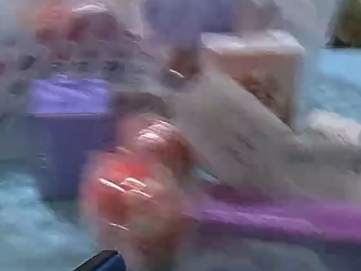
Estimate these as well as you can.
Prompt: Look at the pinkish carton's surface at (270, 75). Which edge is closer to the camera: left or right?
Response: Left

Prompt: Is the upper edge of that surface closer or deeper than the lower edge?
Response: Closer

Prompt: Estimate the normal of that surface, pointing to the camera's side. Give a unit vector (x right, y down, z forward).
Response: x=0.30, y=0.38, z=-0.87

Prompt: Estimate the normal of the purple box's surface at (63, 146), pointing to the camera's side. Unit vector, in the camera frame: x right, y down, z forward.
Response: x=0.13, y=0.50, z=-0.85

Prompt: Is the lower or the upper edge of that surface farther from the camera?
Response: Lower

